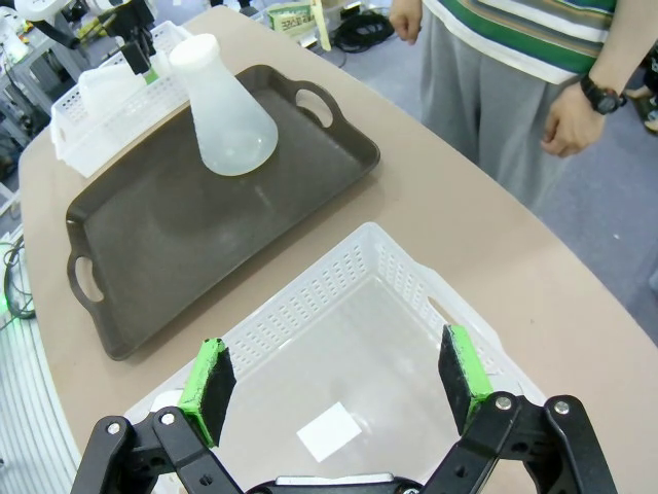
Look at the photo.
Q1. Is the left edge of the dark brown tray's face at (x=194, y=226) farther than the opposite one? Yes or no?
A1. yes

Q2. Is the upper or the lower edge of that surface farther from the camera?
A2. upper

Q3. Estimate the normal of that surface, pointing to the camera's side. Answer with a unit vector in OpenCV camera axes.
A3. [-0.15, -0.42, -0.89]

